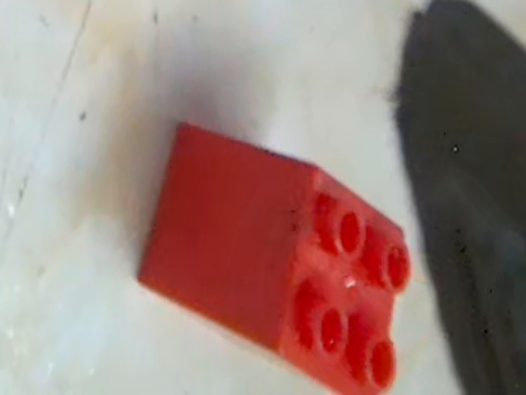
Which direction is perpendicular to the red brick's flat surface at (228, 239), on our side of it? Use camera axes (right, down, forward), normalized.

[-0.57, -0.31, -0.76]

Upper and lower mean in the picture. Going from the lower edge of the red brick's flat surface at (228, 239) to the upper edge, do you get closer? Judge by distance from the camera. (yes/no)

no

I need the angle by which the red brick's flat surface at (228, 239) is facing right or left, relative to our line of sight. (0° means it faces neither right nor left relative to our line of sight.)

38 degrees left

